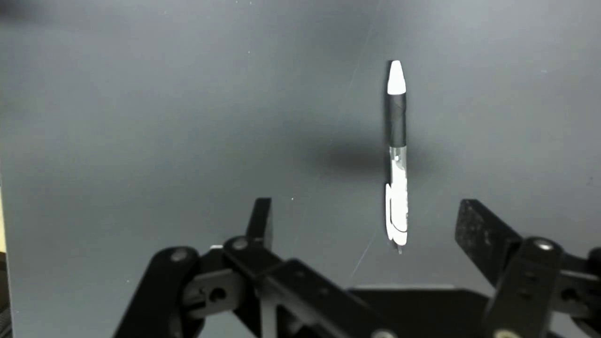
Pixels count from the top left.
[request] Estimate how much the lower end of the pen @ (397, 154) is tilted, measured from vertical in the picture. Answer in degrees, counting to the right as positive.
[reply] 0
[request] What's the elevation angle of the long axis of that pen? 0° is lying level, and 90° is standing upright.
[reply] 1°
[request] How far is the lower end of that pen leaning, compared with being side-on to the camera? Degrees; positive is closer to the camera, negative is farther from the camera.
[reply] -23
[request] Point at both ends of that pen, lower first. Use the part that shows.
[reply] (398, 245) and (396, 60)
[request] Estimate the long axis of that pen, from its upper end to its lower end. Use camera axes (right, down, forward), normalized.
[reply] (0.12, 0.91, 0.39)
